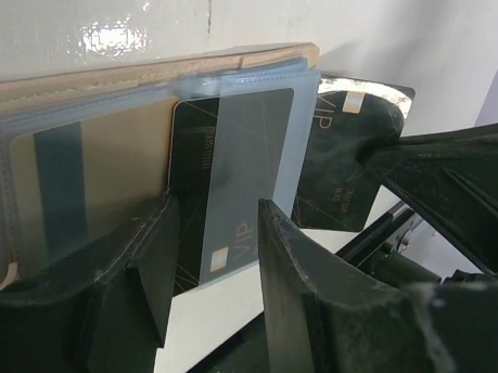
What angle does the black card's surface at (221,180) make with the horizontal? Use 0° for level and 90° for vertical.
5°

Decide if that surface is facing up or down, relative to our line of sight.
down

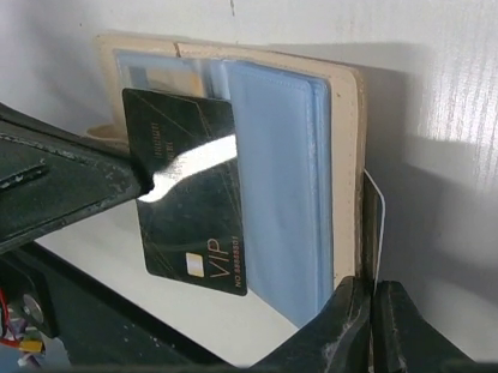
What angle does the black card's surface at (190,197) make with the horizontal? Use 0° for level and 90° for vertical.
7°

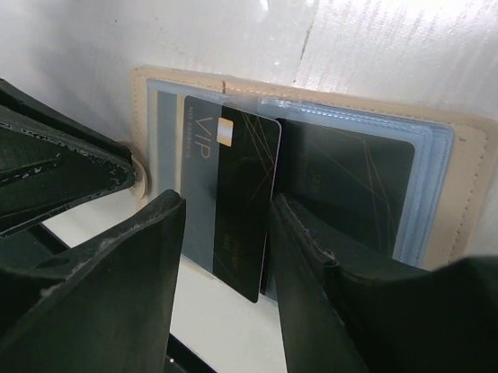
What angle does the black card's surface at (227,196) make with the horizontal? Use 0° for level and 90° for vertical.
7°

